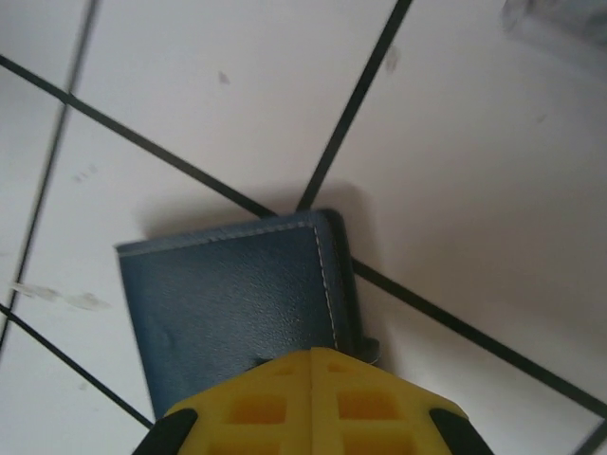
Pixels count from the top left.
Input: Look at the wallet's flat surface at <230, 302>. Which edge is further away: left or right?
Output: Left.
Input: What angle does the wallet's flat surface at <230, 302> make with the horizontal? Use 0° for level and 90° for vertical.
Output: 1 degree.
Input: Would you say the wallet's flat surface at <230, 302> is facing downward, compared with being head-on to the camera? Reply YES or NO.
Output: YES
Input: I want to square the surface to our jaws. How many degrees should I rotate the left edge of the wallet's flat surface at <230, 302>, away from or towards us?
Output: Turn it 16 degrees towards us.
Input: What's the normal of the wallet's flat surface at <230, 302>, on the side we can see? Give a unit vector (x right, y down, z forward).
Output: [-0.29, 0.11, -0.95]
